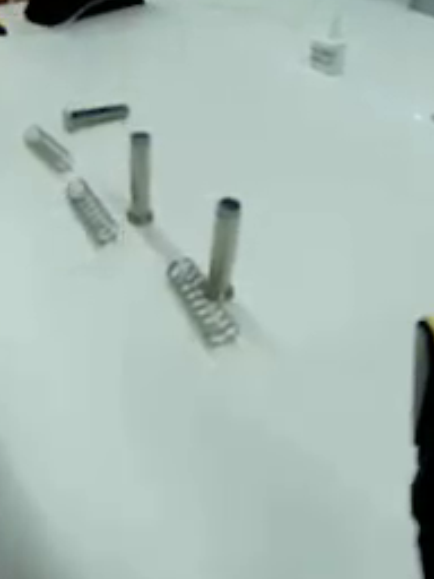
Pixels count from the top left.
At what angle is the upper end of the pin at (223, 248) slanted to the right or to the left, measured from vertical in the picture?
right by 8 degrees
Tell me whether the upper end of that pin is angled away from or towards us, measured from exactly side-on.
towards
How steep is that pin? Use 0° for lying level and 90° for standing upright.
90 degrees
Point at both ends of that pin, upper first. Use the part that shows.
(230, 197) and (216, 300)
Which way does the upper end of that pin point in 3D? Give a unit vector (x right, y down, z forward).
(0.09, -0.69, -0.72)
